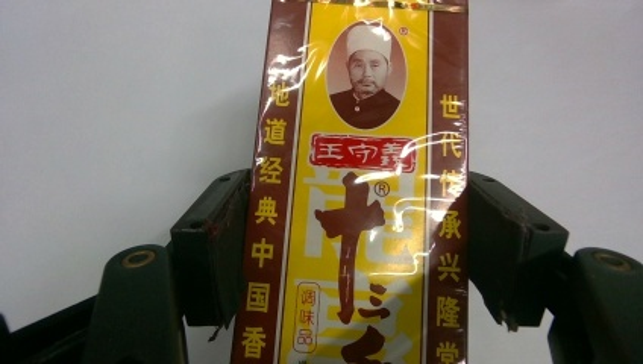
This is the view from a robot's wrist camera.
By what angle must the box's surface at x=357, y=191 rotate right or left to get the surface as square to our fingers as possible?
turn it 2 degrees left

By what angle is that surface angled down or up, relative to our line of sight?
9 degrees up

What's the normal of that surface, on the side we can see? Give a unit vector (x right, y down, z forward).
[0.03, -0.18, -0.98]

